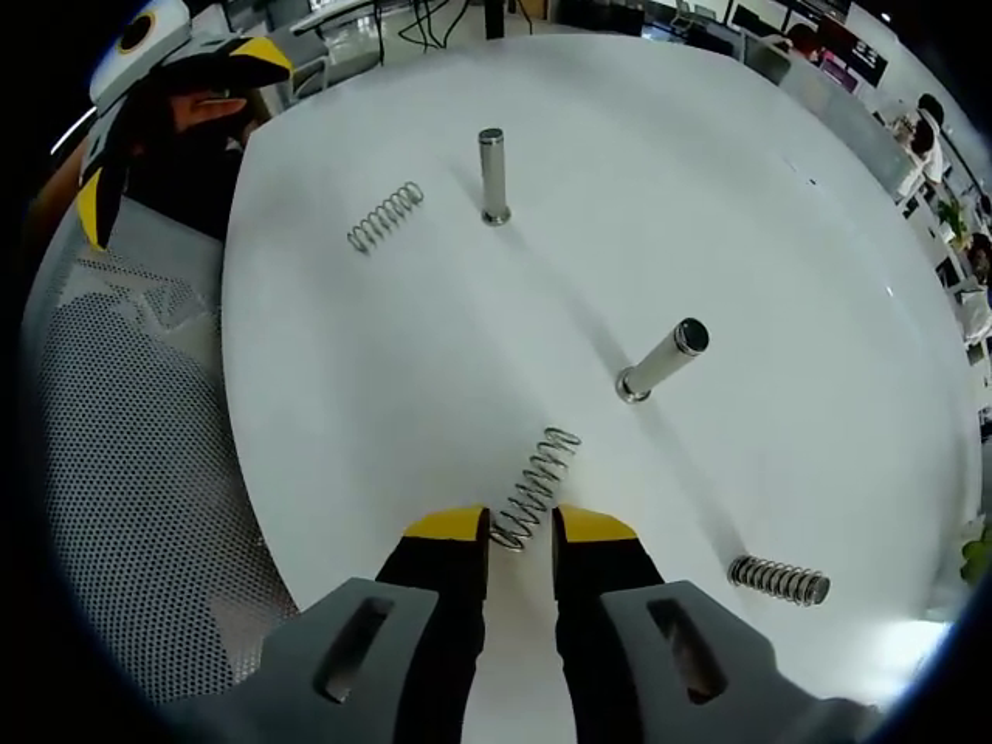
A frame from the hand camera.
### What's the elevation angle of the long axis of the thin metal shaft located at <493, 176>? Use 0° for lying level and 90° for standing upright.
87 degrees

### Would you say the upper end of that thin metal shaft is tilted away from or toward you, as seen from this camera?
Toward me

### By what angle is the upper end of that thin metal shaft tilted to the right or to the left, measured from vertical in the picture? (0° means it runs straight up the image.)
To the left by 3 degrees

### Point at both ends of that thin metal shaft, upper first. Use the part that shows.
<491, 129> and <496, 225>

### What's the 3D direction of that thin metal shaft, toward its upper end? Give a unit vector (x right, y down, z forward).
[-0.04, -0.29, -0.96]

